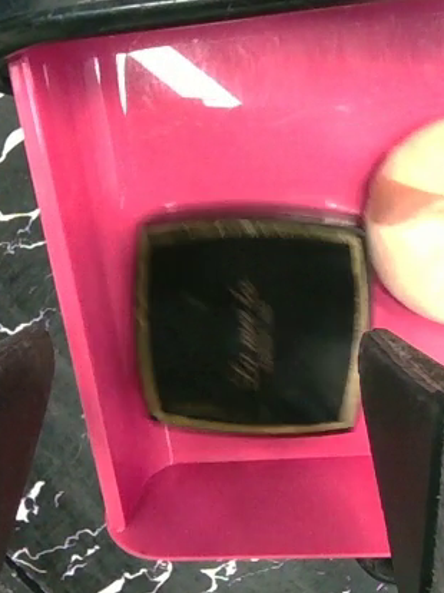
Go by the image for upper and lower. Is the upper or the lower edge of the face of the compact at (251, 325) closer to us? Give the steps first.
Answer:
Normal (right, down, forward): x=-0.11, y=0.26, z=-0.96
Result: The upper edge
